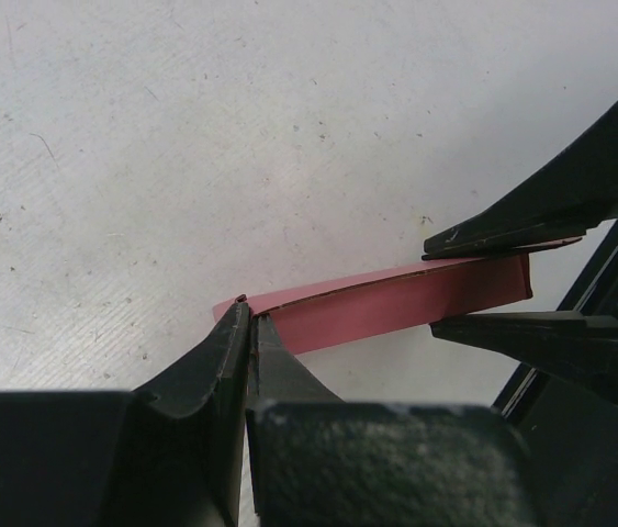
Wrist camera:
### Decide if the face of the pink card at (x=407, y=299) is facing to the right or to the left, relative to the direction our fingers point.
Right.

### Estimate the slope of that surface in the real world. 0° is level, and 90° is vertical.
20°.

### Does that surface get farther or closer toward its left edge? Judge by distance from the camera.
Closer.

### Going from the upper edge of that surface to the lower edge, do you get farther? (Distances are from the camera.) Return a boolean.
True

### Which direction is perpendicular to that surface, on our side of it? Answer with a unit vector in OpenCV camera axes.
[0.35, 0.12, -0.93]

